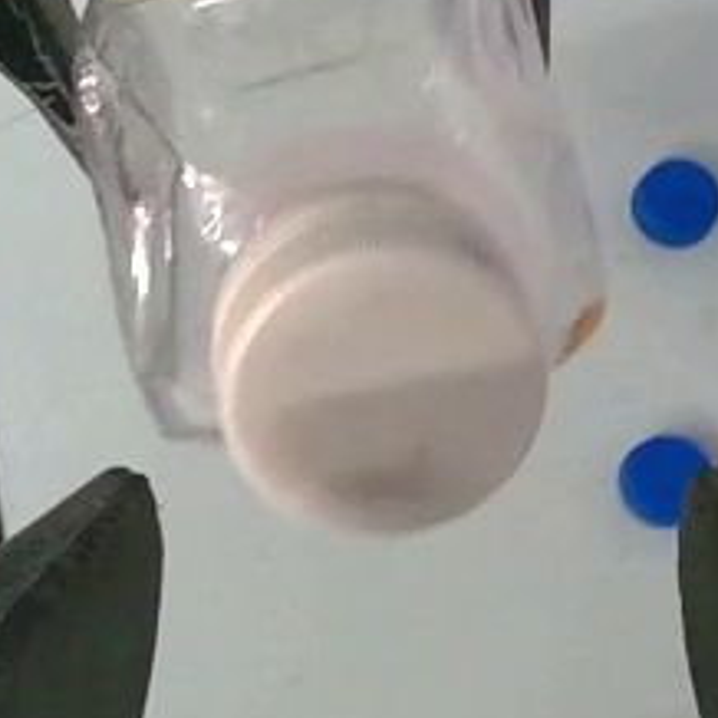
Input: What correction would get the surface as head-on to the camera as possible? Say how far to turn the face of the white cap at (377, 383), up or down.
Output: turn it up by 27 deg
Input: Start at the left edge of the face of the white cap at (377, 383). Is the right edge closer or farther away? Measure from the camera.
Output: farther away
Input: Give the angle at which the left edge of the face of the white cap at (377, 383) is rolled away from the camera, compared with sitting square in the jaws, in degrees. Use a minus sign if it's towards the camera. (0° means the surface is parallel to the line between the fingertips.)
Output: -9
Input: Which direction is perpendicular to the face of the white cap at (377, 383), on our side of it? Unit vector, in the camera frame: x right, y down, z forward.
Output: x=0.12, y=0.44, z=-0.89
